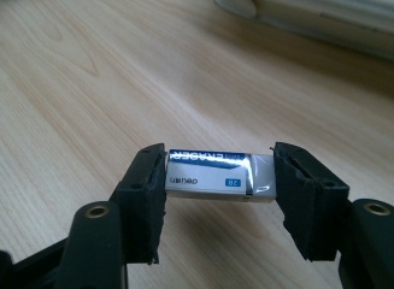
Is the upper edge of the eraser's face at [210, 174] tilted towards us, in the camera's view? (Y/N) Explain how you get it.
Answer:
Normal (right, down, forward): [-0.04, -0.47, -0.88]
Result: N
